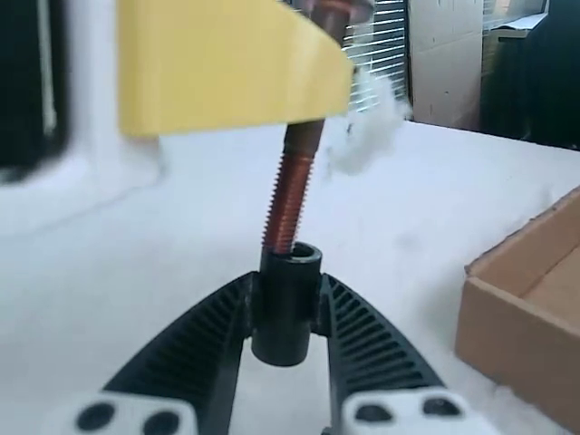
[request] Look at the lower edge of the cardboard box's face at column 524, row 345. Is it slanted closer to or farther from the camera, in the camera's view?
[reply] farther
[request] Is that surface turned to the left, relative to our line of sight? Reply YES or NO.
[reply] YES
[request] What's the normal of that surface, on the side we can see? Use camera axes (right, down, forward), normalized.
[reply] [-0.78, 0.39, -0.49]
